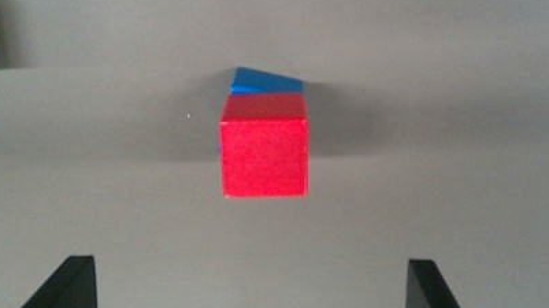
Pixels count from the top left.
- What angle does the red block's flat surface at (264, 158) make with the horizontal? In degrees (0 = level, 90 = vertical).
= 4 degrees
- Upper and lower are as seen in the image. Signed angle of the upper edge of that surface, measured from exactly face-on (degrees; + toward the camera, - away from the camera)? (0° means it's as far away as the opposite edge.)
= 24
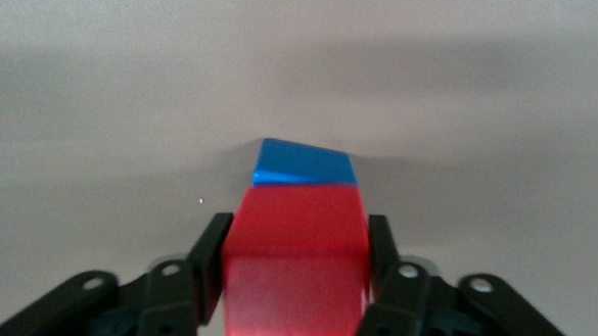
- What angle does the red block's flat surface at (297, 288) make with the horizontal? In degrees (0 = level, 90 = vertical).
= 10 degrees
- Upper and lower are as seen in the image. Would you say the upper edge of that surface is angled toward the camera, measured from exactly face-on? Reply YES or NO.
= YES
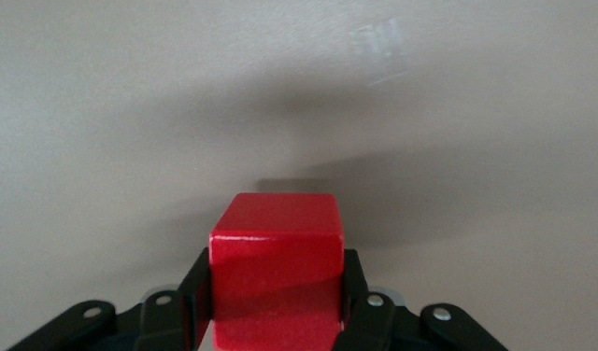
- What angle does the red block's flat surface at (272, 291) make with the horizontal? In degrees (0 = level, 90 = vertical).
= 6 degrees
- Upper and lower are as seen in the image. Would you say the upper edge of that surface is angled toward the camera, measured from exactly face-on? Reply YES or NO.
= YES
